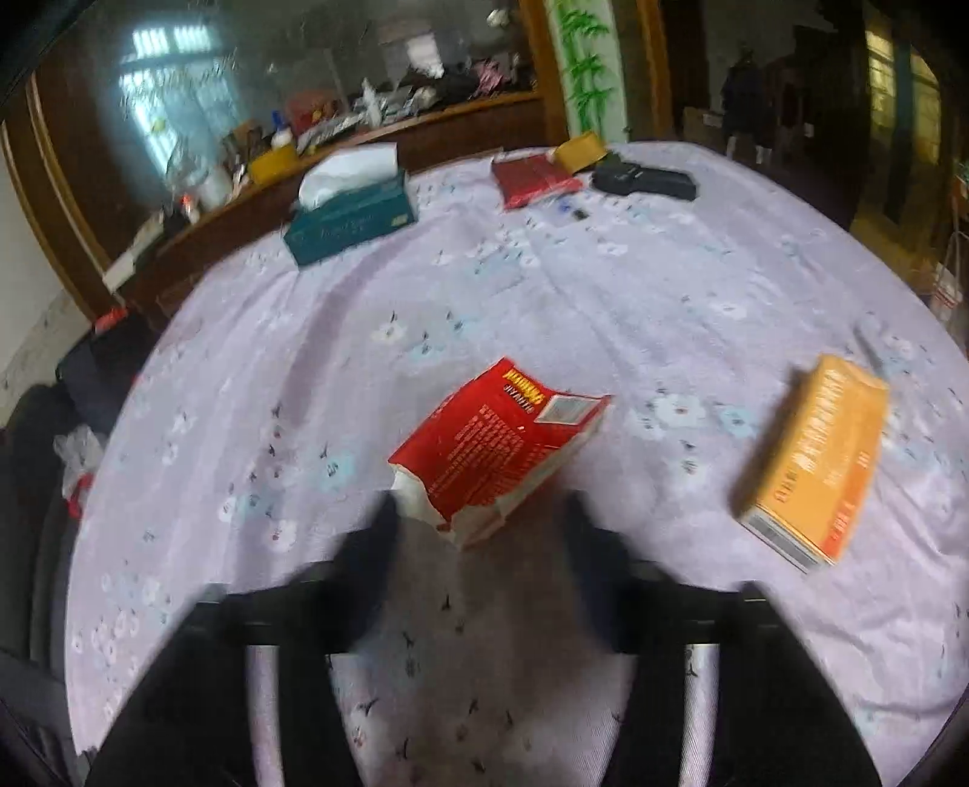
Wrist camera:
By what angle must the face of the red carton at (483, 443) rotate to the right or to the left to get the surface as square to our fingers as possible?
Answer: Turn it left by 6 deg
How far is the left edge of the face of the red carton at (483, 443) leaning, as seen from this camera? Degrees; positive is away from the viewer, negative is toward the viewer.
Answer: -6
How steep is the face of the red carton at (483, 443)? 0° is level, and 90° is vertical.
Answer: 23 deg
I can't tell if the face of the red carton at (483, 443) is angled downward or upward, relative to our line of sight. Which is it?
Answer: Up
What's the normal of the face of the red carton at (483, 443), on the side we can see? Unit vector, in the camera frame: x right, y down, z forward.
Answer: [0.10, -0.41, -0.91]
